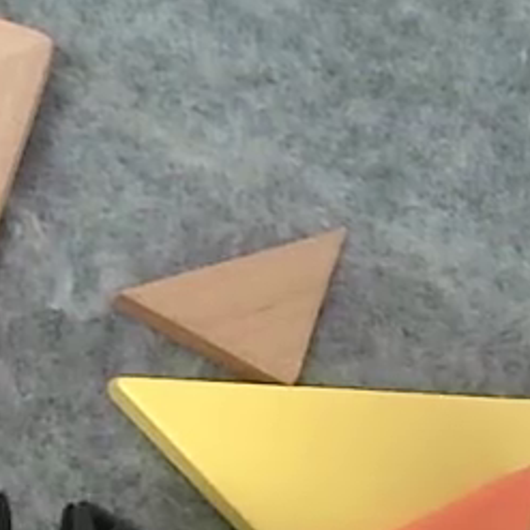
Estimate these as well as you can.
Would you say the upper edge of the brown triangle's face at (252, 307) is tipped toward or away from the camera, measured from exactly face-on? away from the camera
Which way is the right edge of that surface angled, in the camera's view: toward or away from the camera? away from the camera
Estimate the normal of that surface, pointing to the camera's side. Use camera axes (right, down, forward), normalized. (0.41, -0.38, -0.83)
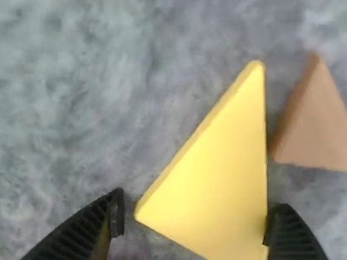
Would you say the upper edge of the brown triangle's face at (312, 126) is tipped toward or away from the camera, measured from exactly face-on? toward the camera
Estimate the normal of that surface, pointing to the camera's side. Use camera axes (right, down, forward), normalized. (0.05, 0.45, -0.89)
